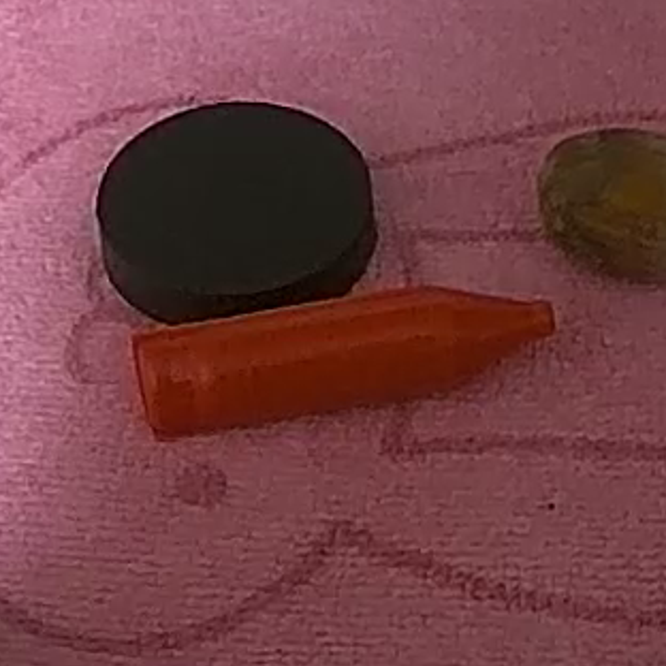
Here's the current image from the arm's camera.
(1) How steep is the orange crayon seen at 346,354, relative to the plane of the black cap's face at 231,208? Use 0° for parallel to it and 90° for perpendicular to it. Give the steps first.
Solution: Ends: left 138,392; right 554,315
Axis, right to left (right, down, forward): (-0.98, 0.18, -0.12)
Other normal: (-0.05, -0.66, -0.75)
Result: 1 degree
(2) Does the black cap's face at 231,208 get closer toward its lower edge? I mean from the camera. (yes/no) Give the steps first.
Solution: Normal (right, down, forward): (-0.05, -0.66, -0.75)
Result: Yes
